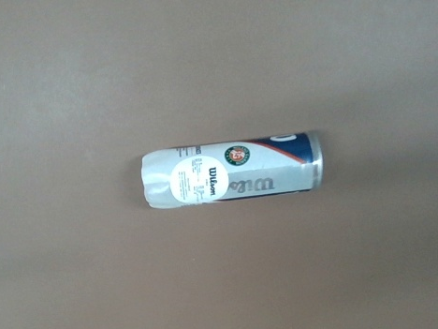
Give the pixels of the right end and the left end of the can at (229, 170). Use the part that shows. (322, 156) and (142, 185)
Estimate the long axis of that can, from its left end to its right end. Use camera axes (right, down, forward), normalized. x=0.99, y=-0.15, z=0.07
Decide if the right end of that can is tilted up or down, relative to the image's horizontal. Up
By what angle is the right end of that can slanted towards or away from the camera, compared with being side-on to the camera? Away by 6 deg
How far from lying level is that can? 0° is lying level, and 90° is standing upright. 2 deg
